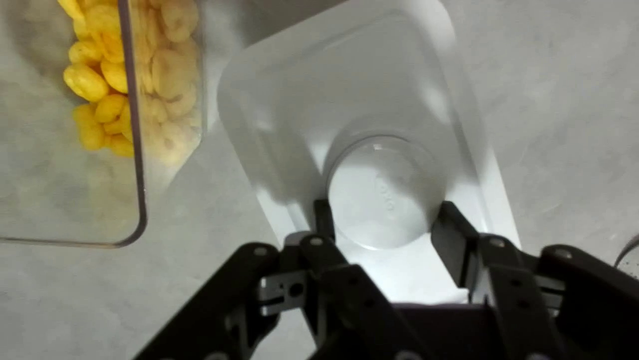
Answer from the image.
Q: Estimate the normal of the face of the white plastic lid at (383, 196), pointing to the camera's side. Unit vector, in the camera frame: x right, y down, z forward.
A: (0.02, 0.22, -0.98)
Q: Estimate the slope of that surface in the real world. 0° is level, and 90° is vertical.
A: 12 degrees
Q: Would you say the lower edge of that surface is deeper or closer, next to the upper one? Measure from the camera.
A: Deeper
